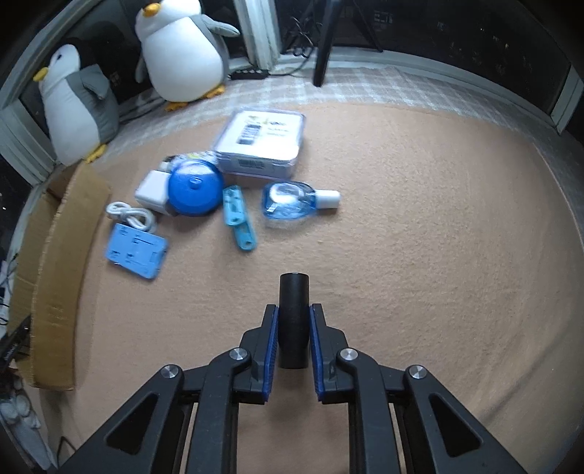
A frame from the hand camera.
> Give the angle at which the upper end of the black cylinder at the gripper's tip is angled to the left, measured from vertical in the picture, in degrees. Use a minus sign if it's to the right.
0
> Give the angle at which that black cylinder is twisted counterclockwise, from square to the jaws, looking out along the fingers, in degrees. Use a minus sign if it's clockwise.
0
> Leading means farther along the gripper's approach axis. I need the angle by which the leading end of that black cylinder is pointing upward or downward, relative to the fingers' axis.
62 degrees up
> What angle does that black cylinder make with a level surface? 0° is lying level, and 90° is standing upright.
9 degrees
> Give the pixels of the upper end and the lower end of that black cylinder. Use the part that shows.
x=293, y=272 and x=293, y=368
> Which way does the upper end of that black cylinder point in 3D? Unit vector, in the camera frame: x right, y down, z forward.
(0.00, -0.96, 0.29)
